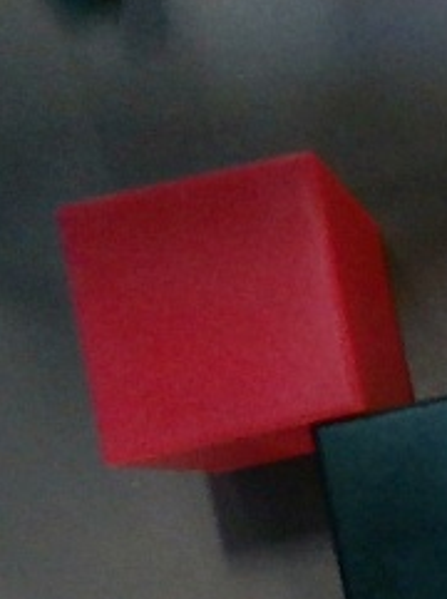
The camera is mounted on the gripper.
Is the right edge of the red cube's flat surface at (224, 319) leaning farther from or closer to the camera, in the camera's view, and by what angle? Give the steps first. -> Normal (right, down, forward): x=-0.39, y=-0.11, z=-0.92
Result: Closer by 23 deg.
